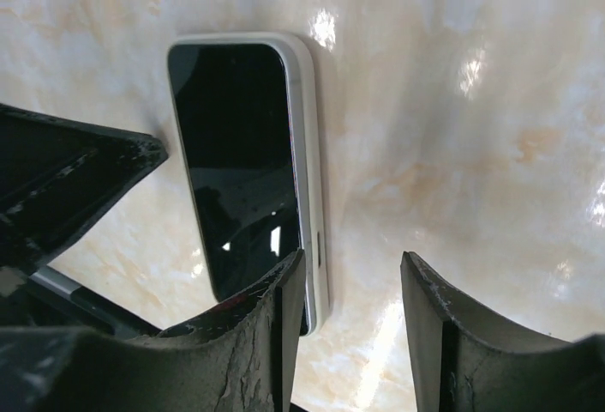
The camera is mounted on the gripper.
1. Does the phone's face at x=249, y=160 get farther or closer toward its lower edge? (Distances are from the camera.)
Farther.
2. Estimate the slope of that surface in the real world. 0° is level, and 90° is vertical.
2 deg.
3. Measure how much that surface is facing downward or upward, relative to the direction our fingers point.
Upward by 25 deg.
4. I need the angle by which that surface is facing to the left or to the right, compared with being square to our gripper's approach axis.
To the left by 24 deg.
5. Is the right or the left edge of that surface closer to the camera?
The right edge.
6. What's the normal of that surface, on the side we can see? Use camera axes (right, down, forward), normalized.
(-0.50, 0.38, -0.78)
